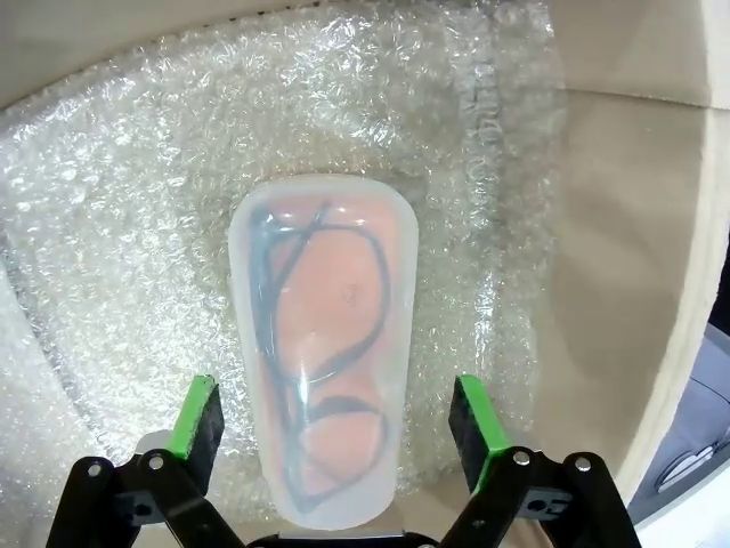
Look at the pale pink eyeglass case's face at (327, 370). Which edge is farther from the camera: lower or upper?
the lower edge
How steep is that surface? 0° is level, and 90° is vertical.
3 deg
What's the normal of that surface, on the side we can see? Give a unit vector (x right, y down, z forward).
x=0.17, y=0.38, z=-0.91
